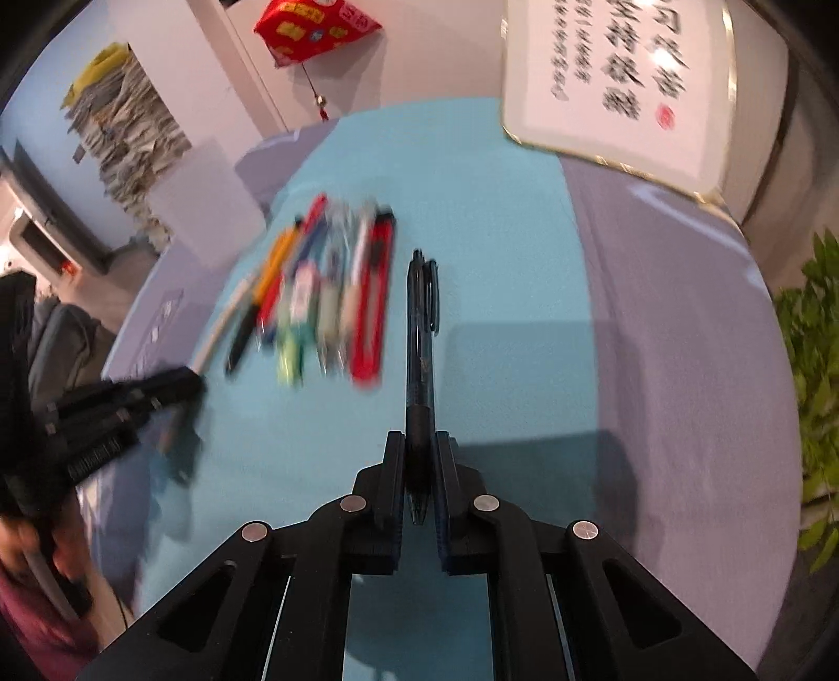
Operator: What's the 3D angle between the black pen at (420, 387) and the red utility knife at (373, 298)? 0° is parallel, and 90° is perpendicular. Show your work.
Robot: Ends: lower (416, 524); upper (423, 250)
Axis, upper to lower (right, down, forward): (-0.02, 0.82, -0.57)
Other ends: upper (385, 211); lower (364, 385)
Other axis, lower to upper: (0.03, -0.89, 0.46)
Result: 7°
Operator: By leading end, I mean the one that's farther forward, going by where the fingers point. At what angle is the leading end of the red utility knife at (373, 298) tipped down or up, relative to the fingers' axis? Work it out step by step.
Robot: Ends: upper (385, 211); lower (364, 385)
Axis, lower to upper (right, down, forward): (0.03, -0.89, 0.46)
Fingers: (-0.01, -0.20, 0.98)
Result: Up by 51°
